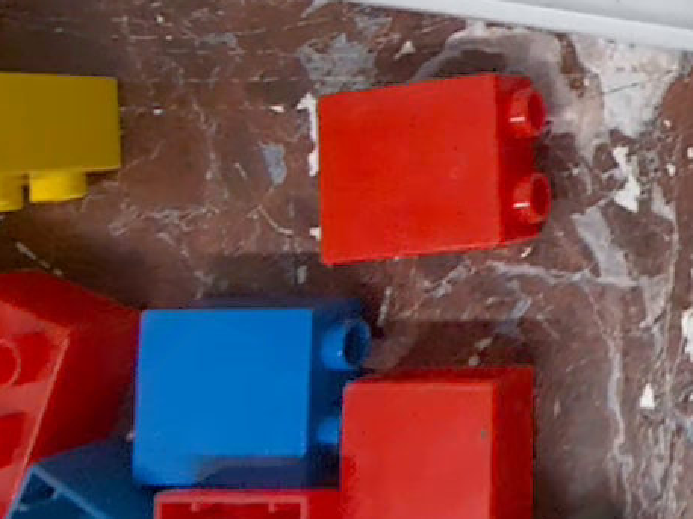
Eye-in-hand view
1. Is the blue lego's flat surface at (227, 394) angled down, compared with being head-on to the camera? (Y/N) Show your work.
Normal (right, down, forward): (-0.59, 0.10, -0.80)
Result: Y
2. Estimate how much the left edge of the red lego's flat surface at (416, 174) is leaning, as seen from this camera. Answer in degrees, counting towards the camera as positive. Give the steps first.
Normal (right, down, forward): (-0.58, 0.10, -0.81)
Result: -33
